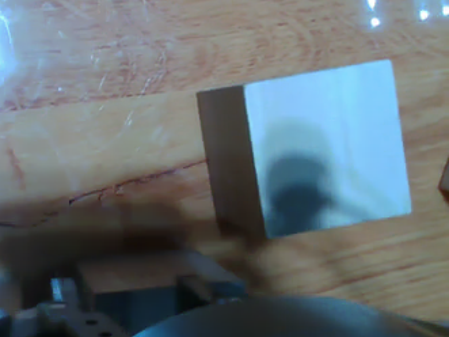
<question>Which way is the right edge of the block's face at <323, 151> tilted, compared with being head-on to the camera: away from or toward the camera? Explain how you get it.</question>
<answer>Normal (right, down, forward): [0.33, 0.07, -0.94]
Result: away from the camera</answer>
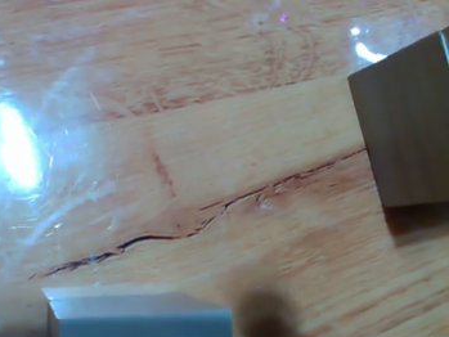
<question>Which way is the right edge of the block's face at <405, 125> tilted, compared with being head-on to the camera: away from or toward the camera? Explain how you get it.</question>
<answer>Normal (right, down, forward): [-0.90, 0.24, -0.36]
Result: toward the camera</answer>
